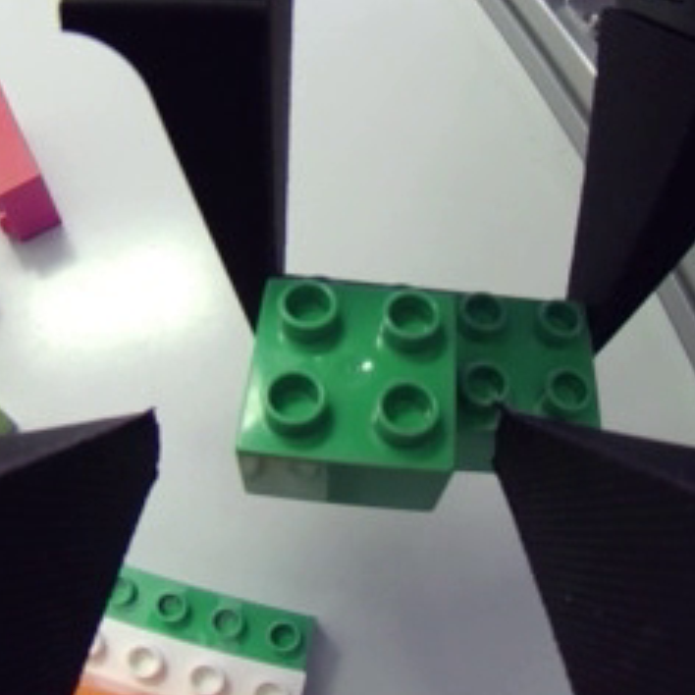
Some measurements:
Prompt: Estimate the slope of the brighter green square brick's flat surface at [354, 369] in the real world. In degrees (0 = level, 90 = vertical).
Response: 5°.

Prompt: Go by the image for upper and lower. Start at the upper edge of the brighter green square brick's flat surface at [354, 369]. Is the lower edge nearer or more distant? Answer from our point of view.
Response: Nearer.

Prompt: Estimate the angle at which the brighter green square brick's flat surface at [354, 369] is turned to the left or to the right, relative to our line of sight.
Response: 6° right.

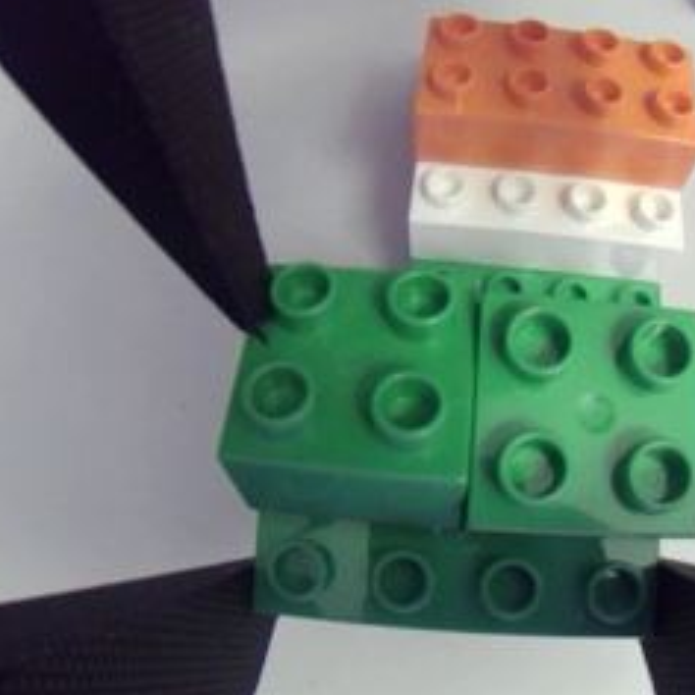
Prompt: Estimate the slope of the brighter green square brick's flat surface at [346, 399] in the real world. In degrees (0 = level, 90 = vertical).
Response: 8°.

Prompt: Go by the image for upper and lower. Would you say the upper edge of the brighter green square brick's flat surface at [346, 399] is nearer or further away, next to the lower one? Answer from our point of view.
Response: Further away.

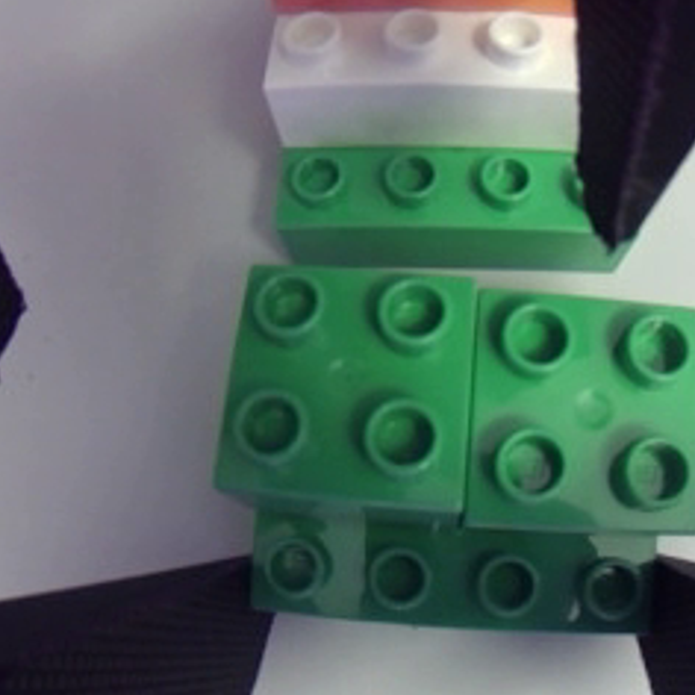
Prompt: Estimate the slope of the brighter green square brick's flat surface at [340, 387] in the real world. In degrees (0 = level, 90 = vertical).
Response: 7°.

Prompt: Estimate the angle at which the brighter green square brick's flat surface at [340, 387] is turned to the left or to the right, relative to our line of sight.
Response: 13° left.

